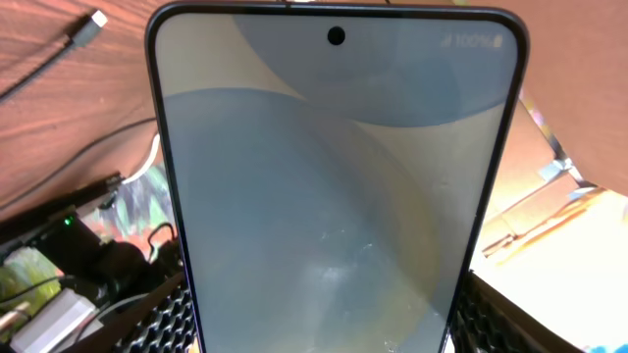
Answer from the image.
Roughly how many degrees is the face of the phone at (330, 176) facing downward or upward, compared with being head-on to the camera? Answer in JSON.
{"direction": "down", "degrees": 24}

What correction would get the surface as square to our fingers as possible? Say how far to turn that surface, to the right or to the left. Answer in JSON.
{"turn": "right", "degrees": 1}

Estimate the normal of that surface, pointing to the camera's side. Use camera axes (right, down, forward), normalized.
(-0.02, 0.40, -0.91)

